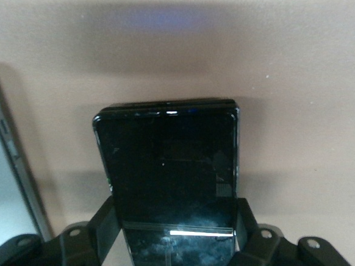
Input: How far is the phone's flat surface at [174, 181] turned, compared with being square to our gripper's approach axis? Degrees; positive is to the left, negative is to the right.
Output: 3
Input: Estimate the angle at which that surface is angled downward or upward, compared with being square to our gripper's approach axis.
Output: down by 15°
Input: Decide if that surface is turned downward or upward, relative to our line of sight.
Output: down
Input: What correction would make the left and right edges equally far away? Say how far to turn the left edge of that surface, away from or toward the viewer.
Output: turn it toward the viewer by 8°
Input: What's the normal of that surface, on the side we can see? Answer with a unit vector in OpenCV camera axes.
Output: x=-0.11, y=0.42, z=-0.90
